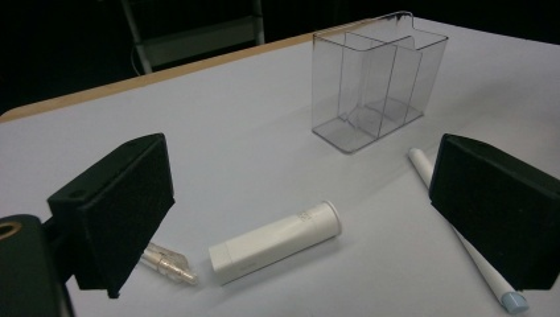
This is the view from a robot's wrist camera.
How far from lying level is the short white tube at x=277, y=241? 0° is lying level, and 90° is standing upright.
4 degrees
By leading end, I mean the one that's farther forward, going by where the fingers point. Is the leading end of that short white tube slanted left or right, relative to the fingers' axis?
right
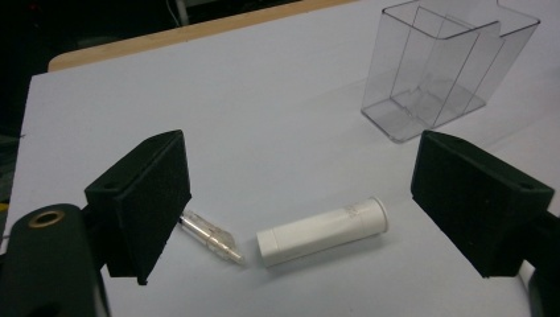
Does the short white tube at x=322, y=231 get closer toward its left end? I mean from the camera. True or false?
true
